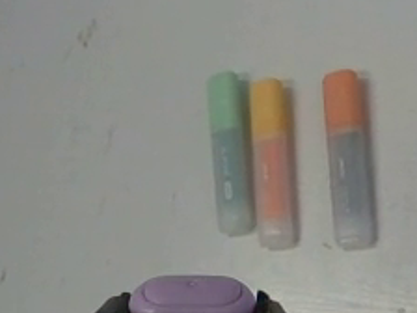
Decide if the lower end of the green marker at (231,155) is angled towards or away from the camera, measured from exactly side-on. towards
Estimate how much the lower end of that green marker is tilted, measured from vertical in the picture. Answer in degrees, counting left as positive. -3
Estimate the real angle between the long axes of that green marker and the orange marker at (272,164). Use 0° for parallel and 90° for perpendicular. 2 degrees
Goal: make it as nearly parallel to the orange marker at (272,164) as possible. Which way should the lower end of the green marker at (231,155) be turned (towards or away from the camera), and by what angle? turn it away from the camera by 2 degrees
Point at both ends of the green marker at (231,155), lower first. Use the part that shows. (235,235) and (226,73)
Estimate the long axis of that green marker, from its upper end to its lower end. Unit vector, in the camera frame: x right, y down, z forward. x=0.04, y=0.94, z=-0.35
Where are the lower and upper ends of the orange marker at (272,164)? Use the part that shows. (278,249) and (266,78)
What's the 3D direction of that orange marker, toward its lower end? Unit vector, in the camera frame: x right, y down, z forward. x=0.04, y=0.95, z=-0.32
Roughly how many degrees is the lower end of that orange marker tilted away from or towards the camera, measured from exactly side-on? towards by 18 degrees
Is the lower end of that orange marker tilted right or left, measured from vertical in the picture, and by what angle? right by 4 degrees
